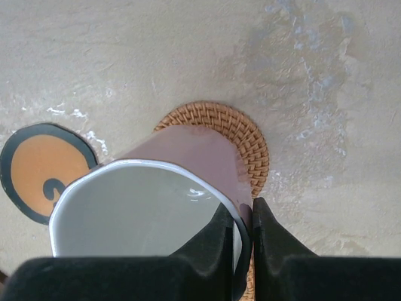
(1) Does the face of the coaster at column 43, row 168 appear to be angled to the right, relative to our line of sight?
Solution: no
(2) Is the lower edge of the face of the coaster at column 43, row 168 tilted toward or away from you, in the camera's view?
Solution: away from me
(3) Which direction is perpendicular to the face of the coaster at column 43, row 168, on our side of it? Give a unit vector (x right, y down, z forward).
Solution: x=-0.13, y=0.31, z=-0.94
